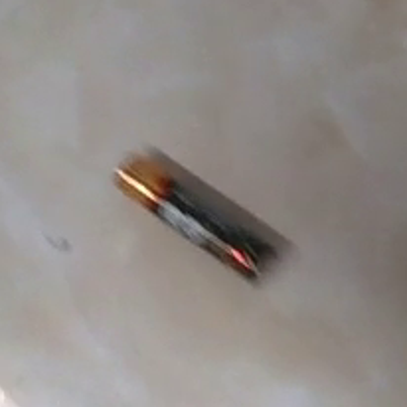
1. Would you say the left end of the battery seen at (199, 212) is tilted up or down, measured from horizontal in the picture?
Up.
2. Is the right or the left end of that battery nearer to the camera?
Right.
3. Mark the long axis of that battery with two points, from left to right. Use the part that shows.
(124, 157) and (273, 265)
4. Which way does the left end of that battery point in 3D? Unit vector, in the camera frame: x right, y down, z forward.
x=-0.78, y=-0.56, z=0.28
